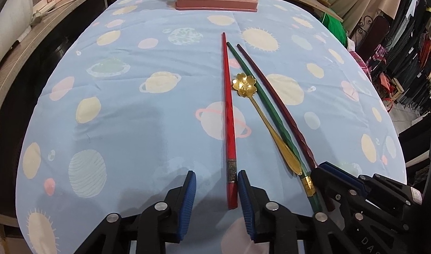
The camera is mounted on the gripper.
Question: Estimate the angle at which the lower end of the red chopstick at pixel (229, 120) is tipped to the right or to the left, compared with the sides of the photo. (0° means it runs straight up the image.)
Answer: To the right by 3°

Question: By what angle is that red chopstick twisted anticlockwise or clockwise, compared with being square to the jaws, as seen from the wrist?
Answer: 0°

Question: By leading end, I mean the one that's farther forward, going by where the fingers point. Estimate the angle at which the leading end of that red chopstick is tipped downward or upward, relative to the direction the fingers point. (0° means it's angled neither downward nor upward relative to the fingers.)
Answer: Upward by 47°

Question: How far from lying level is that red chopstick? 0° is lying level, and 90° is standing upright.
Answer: 0°

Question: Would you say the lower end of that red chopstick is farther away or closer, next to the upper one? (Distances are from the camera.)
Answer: Closer

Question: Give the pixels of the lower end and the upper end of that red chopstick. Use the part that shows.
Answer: (232, 209) and (223, 32)

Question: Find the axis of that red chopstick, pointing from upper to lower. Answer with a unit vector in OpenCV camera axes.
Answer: (0.00, 0.87, -0.49)

